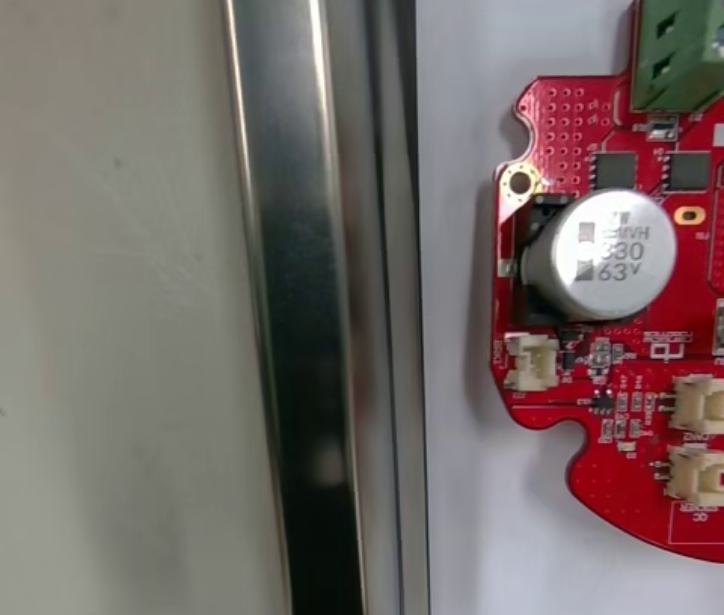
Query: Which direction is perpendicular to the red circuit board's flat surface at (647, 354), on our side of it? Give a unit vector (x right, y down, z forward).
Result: (0.00, -0.06, -1.00)
